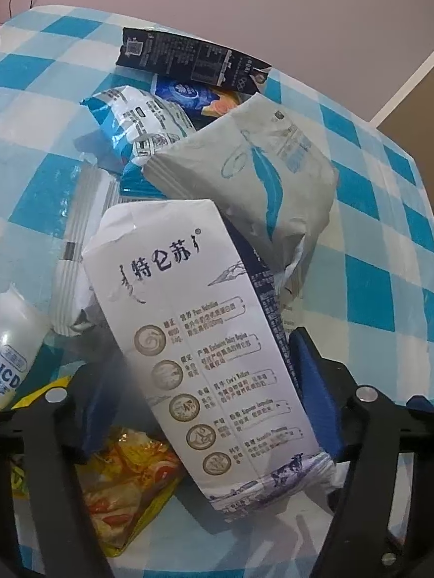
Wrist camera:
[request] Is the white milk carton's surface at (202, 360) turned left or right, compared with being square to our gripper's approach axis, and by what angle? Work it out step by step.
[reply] Normal (right, down, forward): x=0.04, y=-0.06, z=-1.00
Fingers: x=-0.03, y=-0.36, z=0.93
Result: 1 degree right
